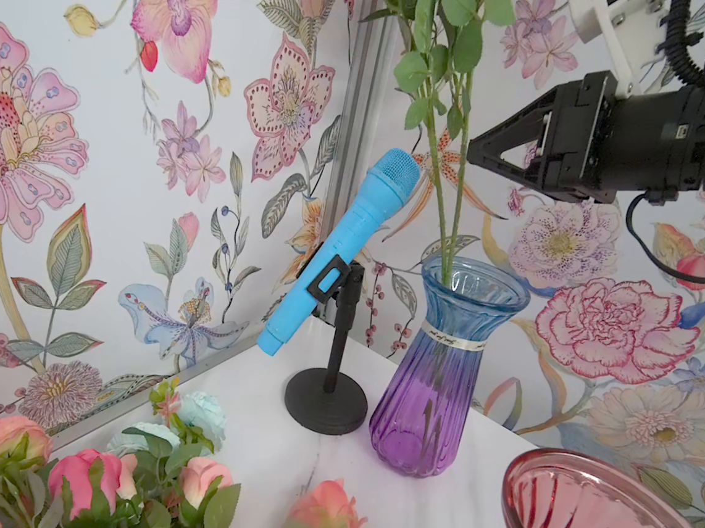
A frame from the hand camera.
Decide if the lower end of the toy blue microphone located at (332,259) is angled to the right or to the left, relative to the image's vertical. To the left
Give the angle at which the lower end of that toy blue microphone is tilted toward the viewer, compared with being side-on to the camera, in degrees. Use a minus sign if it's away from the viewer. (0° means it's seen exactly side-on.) 0
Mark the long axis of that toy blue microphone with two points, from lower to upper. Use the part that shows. (264,351) and (410,155)
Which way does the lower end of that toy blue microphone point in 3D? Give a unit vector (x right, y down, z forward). (-0.63, 0.78, -0.02)
